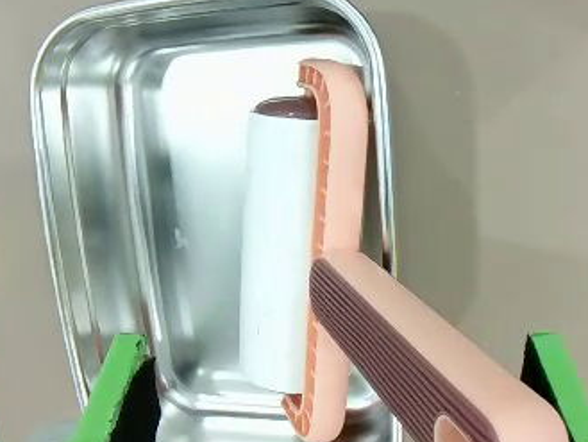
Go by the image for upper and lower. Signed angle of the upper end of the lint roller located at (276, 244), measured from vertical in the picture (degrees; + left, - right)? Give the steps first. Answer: Ends: upper (282, 95); lower (271, 392)
Result: -2
